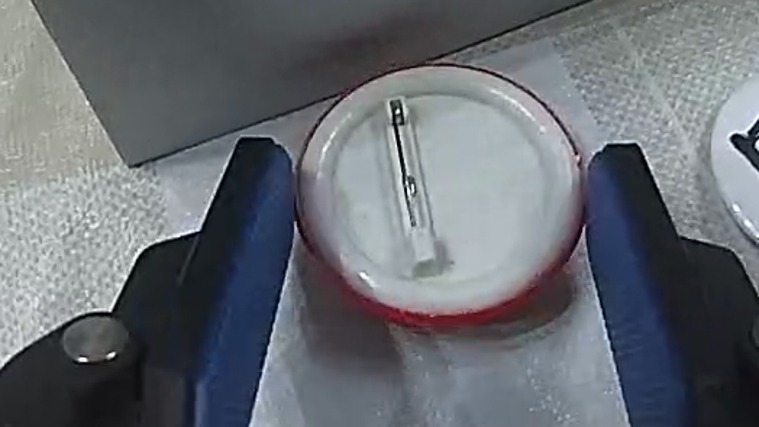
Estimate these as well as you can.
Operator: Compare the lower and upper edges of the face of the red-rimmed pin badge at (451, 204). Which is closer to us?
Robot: The lower edge
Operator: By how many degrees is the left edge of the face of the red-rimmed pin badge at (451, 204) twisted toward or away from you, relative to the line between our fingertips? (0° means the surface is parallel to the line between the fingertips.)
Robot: Away from me by 3°
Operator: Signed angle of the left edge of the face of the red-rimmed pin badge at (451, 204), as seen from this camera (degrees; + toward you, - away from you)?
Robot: -1
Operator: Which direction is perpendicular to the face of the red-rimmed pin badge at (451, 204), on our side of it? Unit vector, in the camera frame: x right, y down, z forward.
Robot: x=-0.09, y=-0.40, z=-0.91
